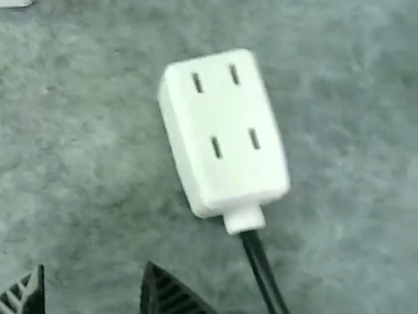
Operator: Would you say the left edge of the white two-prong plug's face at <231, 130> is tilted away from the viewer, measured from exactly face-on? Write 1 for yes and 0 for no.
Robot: 0
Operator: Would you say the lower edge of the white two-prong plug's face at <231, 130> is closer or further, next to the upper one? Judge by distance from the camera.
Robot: closer
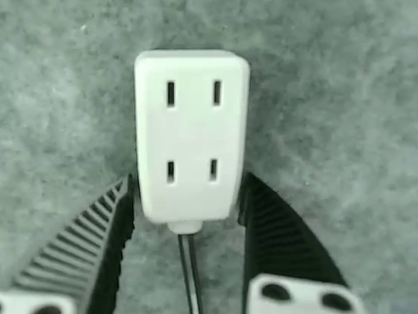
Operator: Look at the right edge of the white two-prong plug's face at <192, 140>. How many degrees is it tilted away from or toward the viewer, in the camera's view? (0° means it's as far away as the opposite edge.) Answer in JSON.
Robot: {"direction": "away", "degrees": 7}
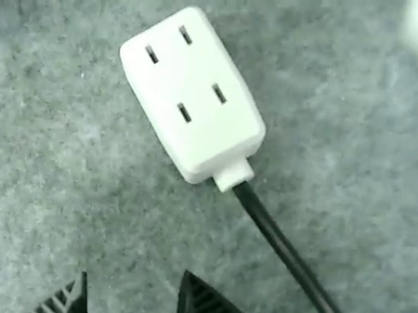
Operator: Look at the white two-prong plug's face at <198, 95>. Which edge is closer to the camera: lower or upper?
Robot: lower
